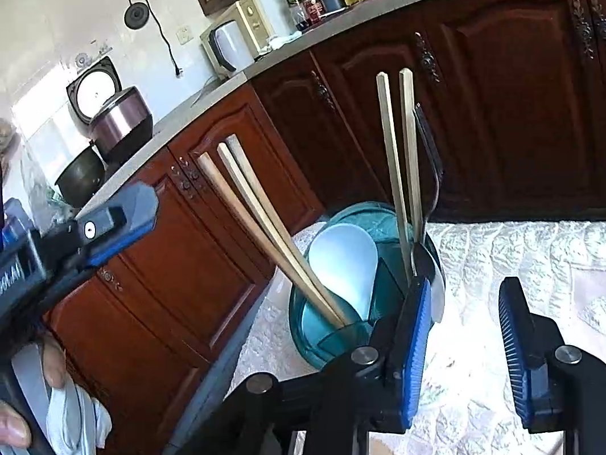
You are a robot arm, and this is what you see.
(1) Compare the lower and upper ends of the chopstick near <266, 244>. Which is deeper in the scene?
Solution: Lower
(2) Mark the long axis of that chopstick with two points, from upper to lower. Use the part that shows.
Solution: <200, 156> and <343, 326>
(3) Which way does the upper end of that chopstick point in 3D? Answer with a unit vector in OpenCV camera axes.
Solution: [-0.60, -0.73, -0.33]
